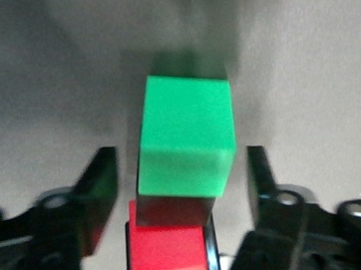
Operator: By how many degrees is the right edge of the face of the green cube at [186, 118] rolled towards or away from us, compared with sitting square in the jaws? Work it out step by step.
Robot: Normal (right, down, forward): x=0.08, y=-0.62, z=-0.78
Line between the fingertips: x=1.00, y=-0.01, z=-0.07
Result: away from us by 8 degrees
